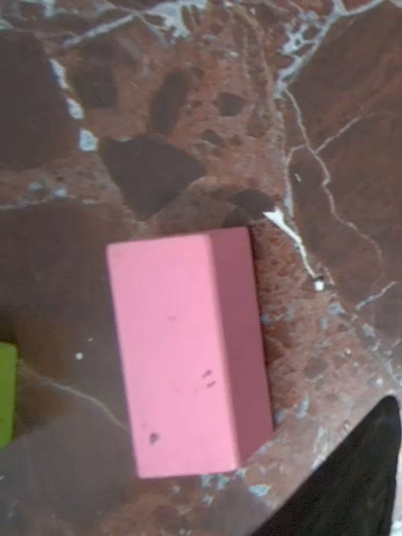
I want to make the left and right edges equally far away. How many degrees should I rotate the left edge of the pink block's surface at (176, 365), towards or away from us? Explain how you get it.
Normal (right, down, forward): x=-0.68, y=0.19, z=-0.71
Result: turn it 46 degrees towards us
